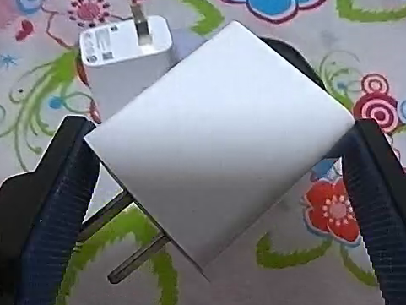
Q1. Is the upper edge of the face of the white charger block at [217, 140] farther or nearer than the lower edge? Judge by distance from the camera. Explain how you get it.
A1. Normal (right, down, forward): (-0.09, -0.39, -0.91)
Result: farther

